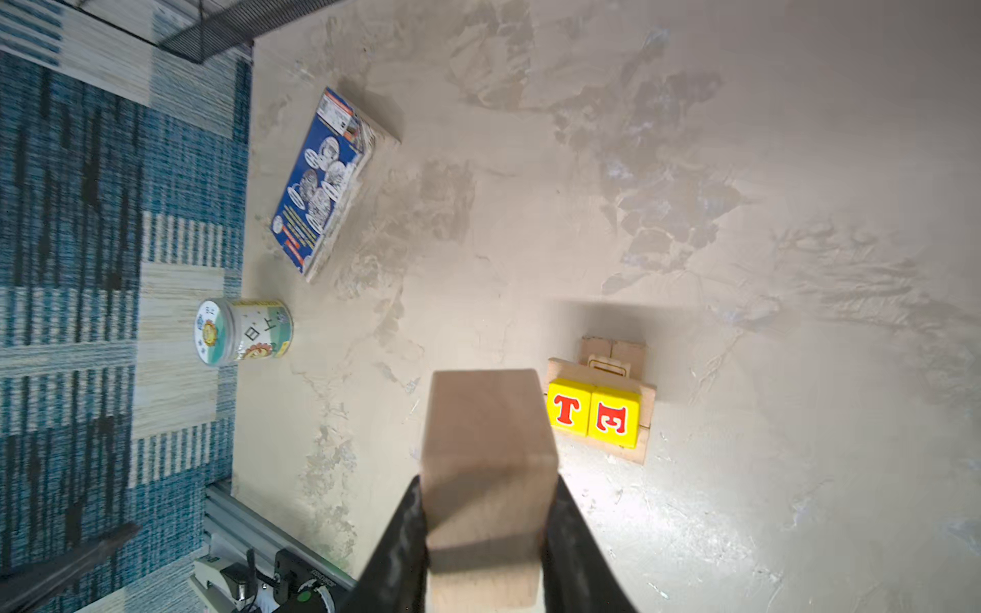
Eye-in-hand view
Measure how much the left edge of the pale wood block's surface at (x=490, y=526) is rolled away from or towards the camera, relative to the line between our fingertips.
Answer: 1 degree towards the camera
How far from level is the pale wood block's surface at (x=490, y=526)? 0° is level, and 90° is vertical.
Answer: 36 degrees
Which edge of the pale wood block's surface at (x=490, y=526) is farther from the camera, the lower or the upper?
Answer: the lower edge
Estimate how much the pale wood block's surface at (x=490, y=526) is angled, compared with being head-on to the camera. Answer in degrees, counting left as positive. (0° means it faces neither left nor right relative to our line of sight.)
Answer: -4
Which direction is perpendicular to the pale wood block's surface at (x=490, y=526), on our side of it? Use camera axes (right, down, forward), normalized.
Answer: (0.05, 0.38, -0.92)
